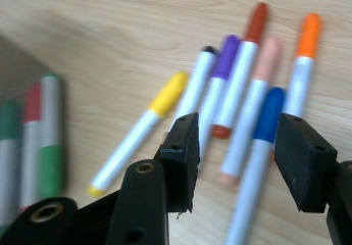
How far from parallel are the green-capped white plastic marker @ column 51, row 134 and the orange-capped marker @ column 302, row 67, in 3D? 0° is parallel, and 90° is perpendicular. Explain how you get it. Ends: lower column 51, row 197; upper column 51, row 72
Axis, upper to lower (right, down, forward): [0.20, 0.90, -0.40]
Other ends: upper column 314, row 13; lower column 292, row 115
Other axis, lower to upper: [0.31, -0.94, 0.16]
Result: 33°
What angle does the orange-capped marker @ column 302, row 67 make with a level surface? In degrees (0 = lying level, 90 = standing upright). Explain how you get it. Ends: upper column 314, row 13; lower column 292, row 115
Axis, lower to upper (right, down, forward): [0.31, -0.94, 0.16]
Up: [-0.38, -0.30, -0.88]
Result: 1°
